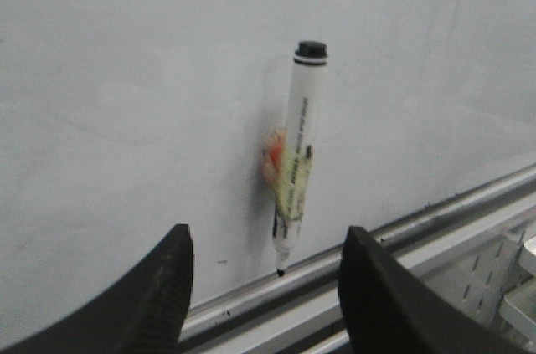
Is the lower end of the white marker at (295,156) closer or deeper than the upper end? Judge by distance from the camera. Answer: deeper
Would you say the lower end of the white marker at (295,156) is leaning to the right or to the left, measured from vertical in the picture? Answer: left
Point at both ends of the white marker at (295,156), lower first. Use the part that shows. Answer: (279,275) and (312,41)
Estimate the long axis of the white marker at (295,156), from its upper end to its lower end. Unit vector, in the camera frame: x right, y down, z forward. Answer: x=-0.09, y=0.85, z=0.51
